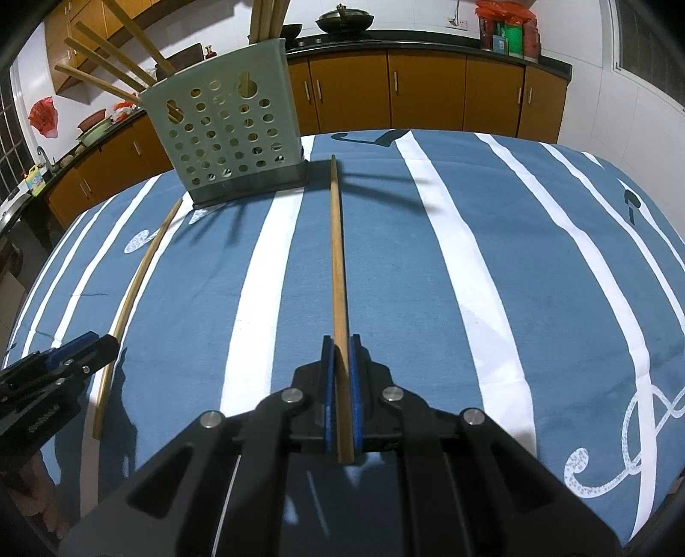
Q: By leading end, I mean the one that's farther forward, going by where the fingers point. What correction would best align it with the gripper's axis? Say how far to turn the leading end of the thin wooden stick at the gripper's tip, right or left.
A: Turn it right by 3 degrees
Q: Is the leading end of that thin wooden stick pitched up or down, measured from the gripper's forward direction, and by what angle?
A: Up by 35 degrees
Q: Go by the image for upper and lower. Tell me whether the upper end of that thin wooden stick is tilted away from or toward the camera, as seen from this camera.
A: Away from the camera
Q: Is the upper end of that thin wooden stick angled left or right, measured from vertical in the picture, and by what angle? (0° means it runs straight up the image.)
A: Left by 3 degrees
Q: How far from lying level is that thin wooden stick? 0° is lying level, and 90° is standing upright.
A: 1 degree
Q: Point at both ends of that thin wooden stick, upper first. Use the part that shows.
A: (x=333, y=155) and (x=347, y=464)
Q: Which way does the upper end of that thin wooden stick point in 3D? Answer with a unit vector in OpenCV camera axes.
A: x=-0.04, y=-0.76, z=0.65
